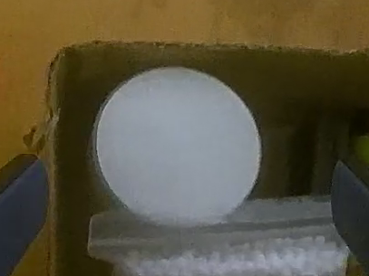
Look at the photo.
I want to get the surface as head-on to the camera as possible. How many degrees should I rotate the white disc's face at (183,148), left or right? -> turn it left by 12°
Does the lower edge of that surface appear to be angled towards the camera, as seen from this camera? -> yes
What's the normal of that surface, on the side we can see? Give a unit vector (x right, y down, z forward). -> [0.20, -0.28, -0.94]
